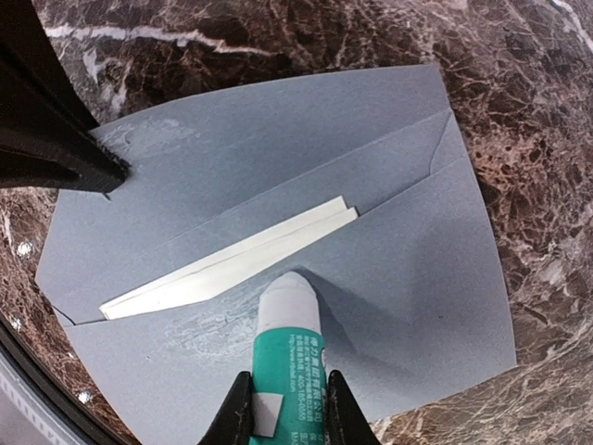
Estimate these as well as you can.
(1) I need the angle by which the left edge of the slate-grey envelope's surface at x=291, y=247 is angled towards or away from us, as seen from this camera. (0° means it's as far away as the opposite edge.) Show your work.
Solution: Normal (right, down, forward): [-0.16, 0.21, -0.96]
Result: away from us by 11 degrees
